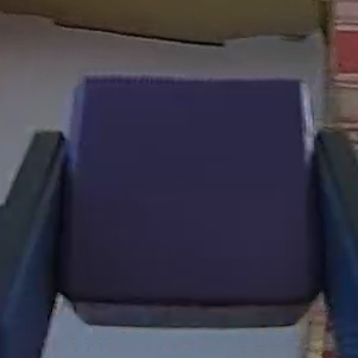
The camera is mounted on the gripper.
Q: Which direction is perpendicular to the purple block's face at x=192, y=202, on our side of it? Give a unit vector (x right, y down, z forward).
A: (-0.01, -0.39, -0.92)
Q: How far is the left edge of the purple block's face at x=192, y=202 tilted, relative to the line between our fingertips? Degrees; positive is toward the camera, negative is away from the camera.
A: -1
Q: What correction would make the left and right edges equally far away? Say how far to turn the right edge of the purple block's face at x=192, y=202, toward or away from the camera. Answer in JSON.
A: {"turn": "none", "degrees": 0}
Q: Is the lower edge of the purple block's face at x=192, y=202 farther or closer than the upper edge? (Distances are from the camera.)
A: Closer.
